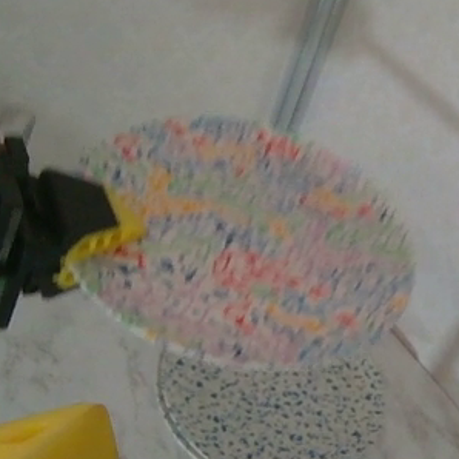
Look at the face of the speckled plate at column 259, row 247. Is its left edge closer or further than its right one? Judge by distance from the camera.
closer
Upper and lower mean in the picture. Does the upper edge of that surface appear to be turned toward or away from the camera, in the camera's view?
away from the camera
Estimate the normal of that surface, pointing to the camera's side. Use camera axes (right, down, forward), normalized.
x=0.19, y=-0.70, z=-0.69
